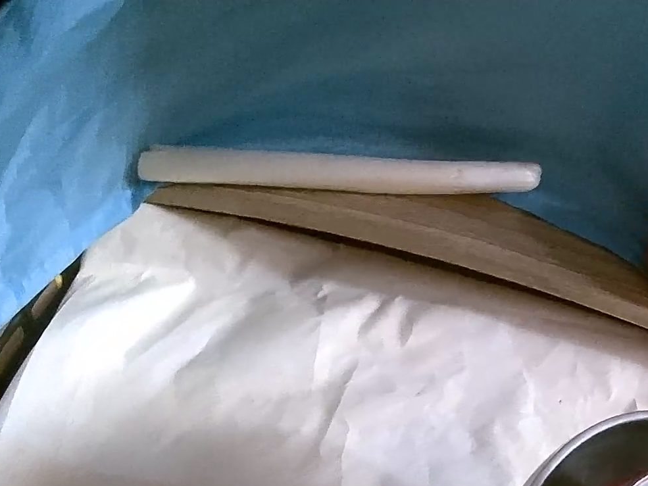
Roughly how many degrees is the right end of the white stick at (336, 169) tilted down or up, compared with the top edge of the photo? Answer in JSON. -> {"direction": "down", "degrees": 3}
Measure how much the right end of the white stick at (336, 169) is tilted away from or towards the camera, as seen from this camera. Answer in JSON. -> {"direction": "away", "degrees": 1}
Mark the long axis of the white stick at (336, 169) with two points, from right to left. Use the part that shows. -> (536, 194) and (137, 175)
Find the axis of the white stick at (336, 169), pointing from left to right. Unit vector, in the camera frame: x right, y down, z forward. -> (1.00, 0.06, 0.01)
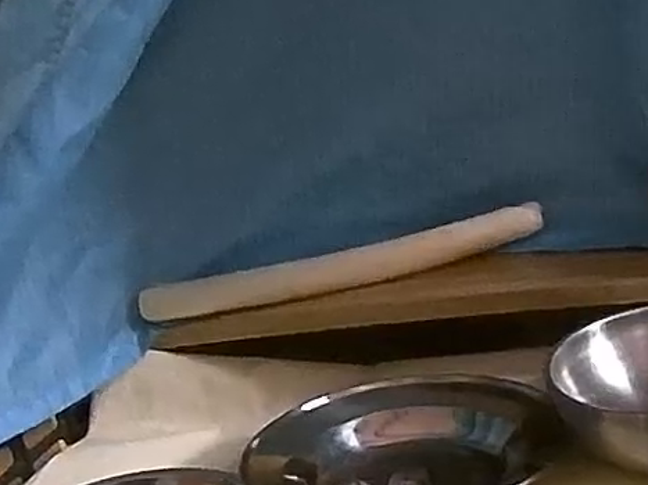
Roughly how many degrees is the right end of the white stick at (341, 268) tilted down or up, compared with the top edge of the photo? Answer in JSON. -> {"direction": "up", "degrees": 13}
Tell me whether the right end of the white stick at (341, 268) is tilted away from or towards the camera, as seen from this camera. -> towards
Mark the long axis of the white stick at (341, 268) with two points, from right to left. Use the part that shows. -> (544, 227) and (141, 317)
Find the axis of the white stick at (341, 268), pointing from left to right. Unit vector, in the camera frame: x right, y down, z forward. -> (0.96, -0.20, -0.20)
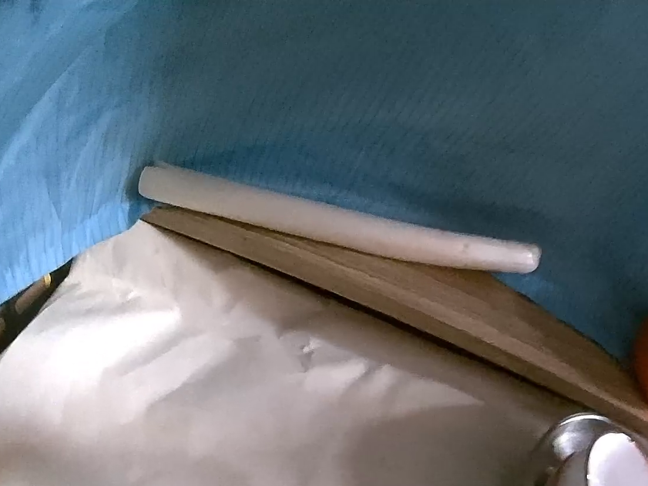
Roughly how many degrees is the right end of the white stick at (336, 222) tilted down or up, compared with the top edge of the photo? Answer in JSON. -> {"direction": "down", "degrees": 13}
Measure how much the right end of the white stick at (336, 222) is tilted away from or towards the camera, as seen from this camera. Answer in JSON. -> {"direction": "none", "degrees": 0}
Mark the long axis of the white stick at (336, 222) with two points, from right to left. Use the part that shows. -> (533, 279) and (136, 189)
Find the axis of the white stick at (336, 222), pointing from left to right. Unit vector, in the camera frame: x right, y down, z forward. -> (0.97, 0.23, -0.01)
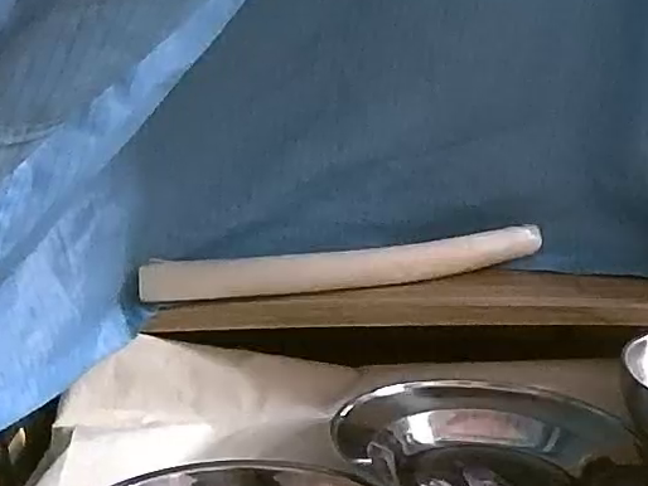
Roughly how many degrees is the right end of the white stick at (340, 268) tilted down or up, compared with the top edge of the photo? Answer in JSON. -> {"direction": "up", "degrees": 6}
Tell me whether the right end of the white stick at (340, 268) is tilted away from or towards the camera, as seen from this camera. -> away
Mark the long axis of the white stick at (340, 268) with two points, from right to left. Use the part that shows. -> (542, 251) and (140, 293)
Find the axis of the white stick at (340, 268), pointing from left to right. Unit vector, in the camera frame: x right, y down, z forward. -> (0.98, -0.09, 0.17)
